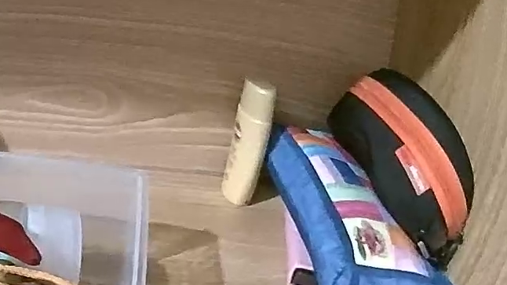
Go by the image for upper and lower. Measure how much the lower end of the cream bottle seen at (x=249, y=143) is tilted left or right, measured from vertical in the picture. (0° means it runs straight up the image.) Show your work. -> Ends: lower (x=234, y=204); upper (x=261, y=81)
Result: 12° left.
